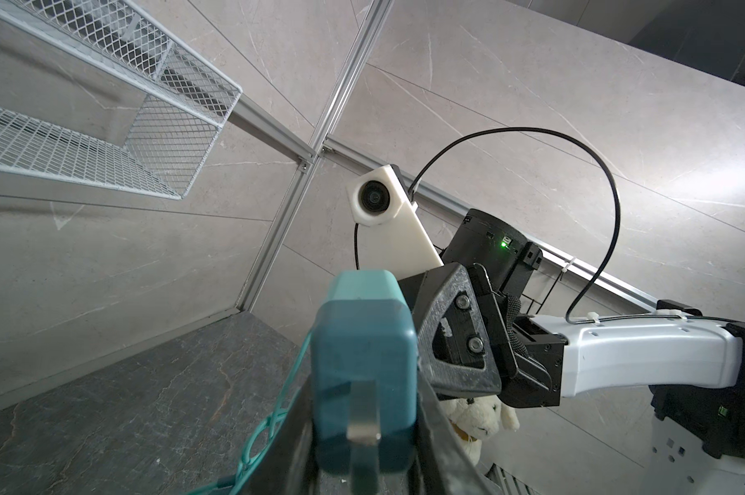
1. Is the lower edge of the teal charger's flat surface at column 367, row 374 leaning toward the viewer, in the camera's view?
No.
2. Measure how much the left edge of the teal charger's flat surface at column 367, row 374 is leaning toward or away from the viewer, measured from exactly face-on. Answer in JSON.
{"direction": "away", "degrees": 1}
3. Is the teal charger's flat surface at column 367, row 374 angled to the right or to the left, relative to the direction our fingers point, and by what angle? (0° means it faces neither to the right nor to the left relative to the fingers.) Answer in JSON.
{"direction": "left", "degrees": 2}
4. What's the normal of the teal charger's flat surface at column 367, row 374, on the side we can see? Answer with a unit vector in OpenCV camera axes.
x=0.01, y=0.17, z=-0.99
